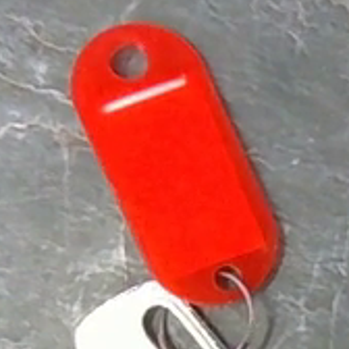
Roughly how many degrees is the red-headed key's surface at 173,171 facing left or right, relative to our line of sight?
Left by 13 deg
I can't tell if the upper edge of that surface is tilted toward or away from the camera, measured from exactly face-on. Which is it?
Away
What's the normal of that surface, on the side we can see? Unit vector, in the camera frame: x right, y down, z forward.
x=-0.22, y=-0.22, z=-0.95
